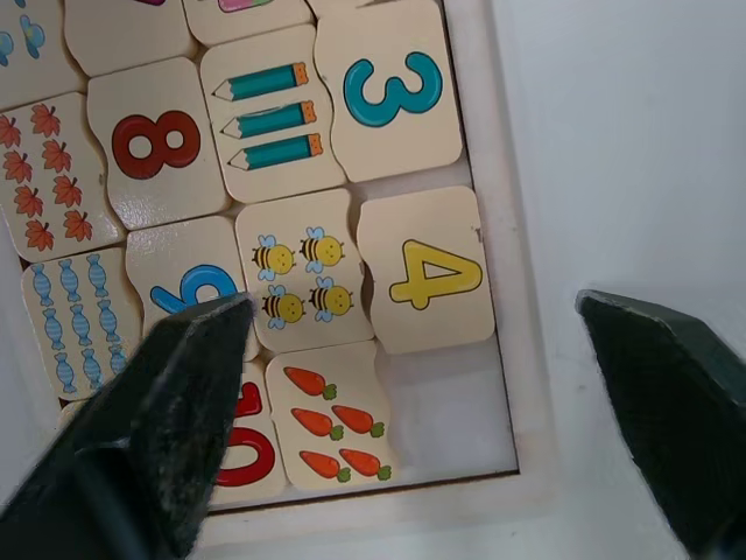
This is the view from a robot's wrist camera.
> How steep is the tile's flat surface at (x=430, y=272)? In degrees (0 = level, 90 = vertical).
2 degrees
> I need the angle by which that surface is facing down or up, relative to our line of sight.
8 degrees down
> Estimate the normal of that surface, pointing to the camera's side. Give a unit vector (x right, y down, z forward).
(-0.05, 0.15, -0.99)
